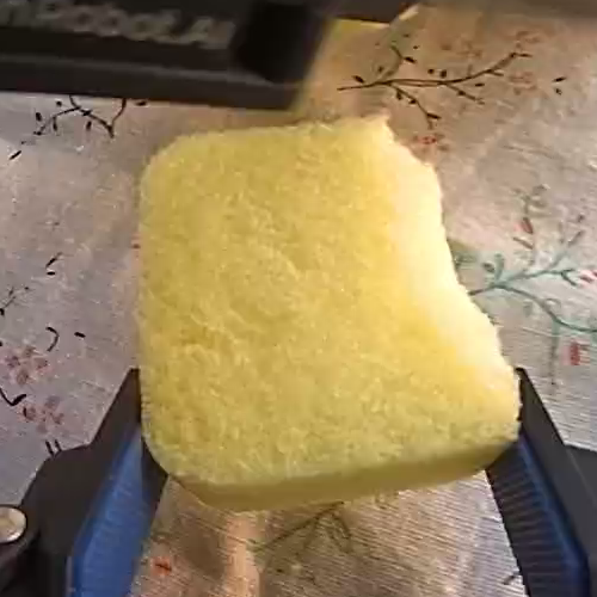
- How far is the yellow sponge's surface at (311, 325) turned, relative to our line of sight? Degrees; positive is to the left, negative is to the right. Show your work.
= Normal (right, down, forward): [-0.12, -0.50, -0.86]
Result: 7
